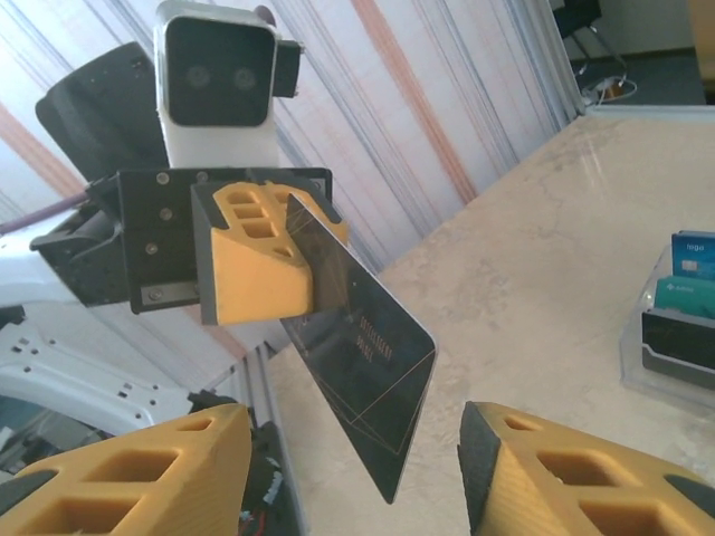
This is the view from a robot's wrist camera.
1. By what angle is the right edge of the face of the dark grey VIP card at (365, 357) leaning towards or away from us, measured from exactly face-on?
62 degrees towards us
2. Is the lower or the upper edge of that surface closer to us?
the upper edge
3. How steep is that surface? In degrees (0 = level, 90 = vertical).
53 degrees
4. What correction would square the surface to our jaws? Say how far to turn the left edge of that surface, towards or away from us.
turn it 60 degrees towards us
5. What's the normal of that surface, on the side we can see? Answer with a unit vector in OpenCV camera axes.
(-0.87, 0.11, -0.47)
